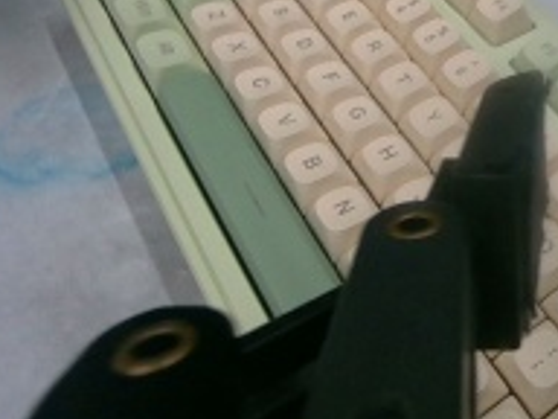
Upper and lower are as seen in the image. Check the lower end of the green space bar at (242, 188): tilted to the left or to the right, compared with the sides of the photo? Right.
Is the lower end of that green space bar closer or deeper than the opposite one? Closer.
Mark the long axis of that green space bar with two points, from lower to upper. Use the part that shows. (308, 302) and (172, 69)
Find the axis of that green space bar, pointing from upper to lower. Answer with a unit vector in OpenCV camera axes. (0.41, 0.70, -0.58)
